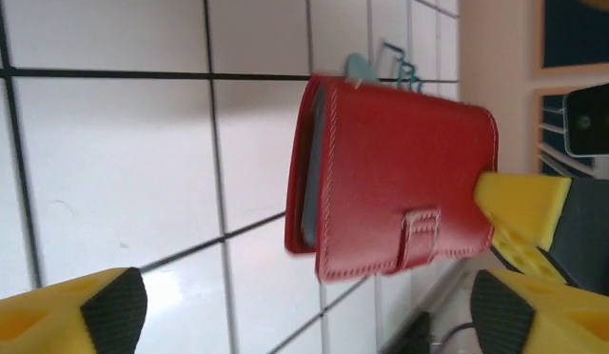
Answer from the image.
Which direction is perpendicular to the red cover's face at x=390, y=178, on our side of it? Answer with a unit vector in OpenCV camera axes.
(0.50, 0.10, -0.86)
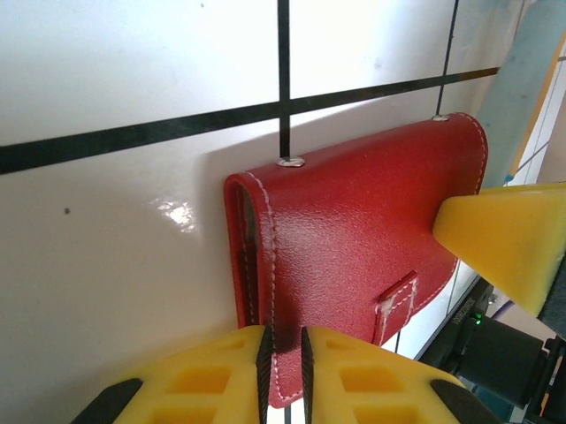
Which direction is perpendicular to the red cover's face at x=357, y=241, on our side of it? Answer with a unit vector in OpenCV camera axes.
(0.63, 0.27, -0.73)
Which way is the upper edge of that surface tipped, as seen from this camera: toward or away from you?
toward me
